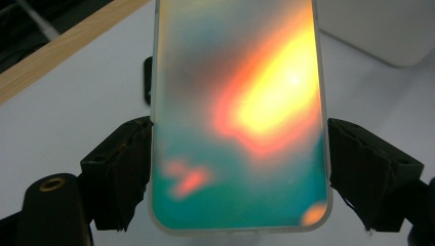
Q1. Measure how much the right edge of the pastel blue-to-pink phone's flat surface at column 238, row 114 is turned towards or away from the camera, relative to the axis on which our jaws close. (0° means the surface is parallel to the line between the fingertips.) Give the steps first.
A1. Normal (right, down, forward): (0.03, -0.13, -0.99)
Line between the fingertips: (1.00, 0.00, 0.00)
Result: 2 degrees away

